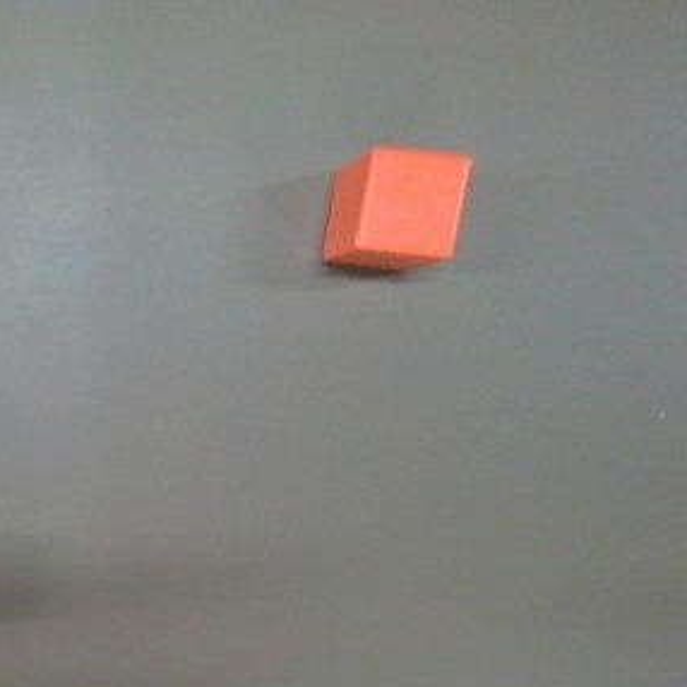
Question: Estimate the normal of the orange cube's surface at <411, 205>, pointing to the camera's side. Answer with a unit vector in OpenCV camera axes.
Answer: x=0.34, y=-0.01, z=-0.94

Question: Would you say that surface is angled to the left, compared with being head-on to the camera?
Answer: nope

